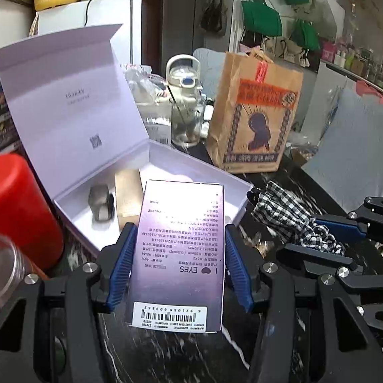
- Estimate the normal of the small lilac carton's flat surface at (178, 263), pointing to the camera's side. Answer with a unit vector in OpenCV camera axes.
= x=0.07, y=-0.48, z=-0.88
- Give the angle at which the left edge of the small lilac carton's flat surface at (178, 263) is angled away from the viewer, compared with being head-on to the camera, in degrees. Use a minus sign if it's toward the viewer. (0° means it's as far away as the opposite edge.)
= -1
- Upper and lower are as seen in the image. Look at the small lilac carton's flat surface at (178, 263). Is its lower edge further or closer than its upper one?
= Closer
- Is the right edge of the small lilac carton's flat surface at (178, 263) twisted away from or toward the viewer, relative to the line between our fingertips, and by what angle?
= 0°
